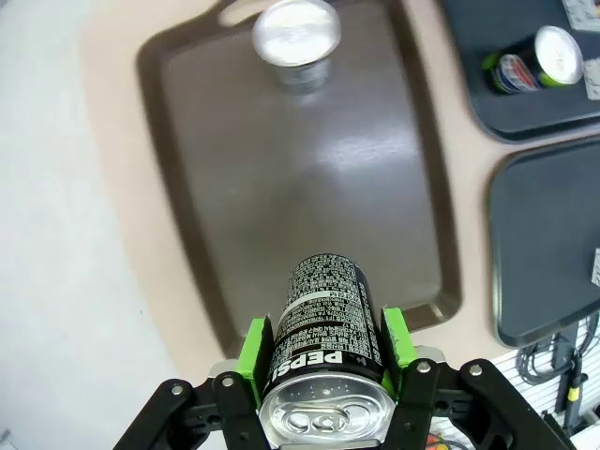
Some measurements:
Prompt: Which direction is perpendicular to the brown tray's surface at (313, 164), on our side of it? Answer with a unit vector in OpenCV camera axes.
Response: x=-0.04, y=0.23, z=-0.97

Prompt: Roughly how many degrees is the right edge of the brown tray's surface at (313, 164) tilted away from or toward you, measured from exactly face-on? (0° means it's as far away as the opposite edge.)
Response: 0°

